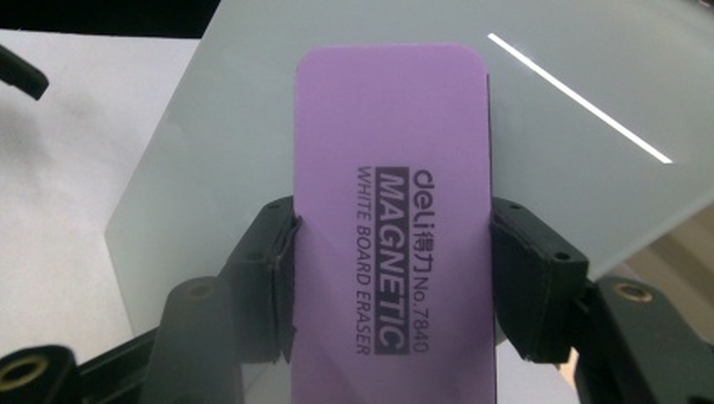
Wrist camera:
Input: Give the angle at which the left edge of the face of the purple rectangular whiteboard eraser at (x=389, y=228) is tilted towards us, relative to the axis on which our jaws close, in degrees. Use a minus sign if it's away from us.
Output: -6
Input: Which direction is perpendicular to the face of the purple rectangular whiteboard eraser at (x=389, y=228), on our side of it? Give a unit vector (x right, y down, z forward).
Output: x=-0.10, y=-0.07, z=-0.99
